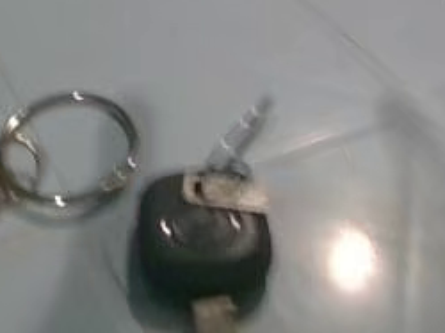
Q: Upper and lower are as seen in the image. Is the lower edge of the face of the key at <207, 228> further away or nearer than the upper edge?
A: Nearer.
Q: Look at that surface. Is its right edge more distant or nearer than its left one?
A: More distant.
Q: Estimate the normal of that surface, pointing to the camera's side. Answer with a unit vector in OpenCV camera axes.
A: (0.17, -0.59, -0.79)
